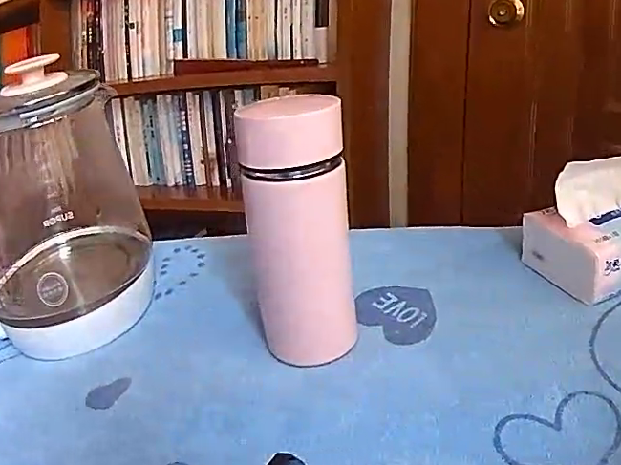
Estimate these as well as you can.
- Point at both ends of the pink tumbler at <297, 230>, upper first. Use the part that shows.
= <289, 95> and <314, 365>
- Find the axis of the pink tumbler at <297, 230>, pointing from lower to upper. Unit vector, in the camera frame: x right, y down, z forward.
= [-0.09, -0.92, -0.39]
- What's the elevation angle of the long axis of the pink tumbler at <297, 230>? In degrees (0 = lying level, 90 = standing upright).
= 89 degrees
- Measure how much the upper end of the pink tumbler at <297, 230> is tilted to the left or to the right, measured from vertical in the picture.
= left by 5 degrees
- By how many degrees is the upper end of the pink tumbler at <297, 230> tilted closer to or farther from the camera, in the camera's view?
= closer by 24 degrees
